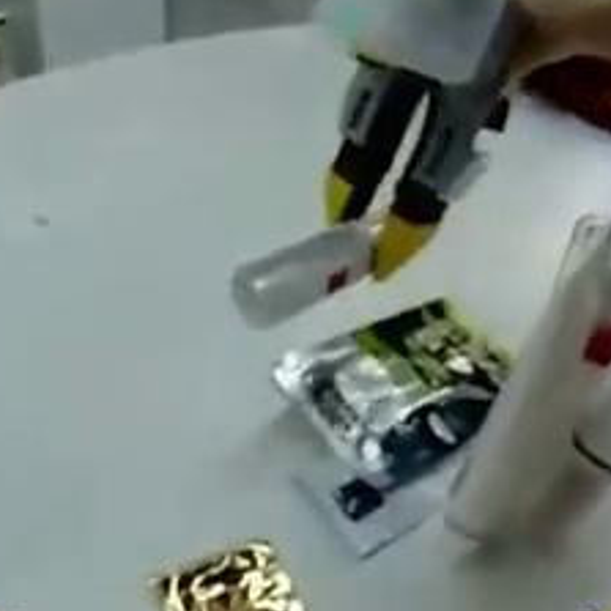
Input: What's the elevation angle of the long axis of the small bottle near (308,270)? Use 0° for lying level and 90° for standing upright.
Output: 1 degree
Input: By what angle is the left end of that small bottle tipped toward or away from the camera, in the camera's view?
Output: toward the camera by 35 degrees
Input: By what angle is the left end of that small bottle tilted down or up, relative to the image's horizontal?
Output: down by 26 degrees
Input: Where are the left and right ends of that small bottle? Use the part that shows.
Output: (237,305) and (379,236)
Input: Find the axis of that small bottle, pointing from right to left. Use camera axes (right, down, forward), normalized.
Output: [-0.74, 0.39, -0.54]
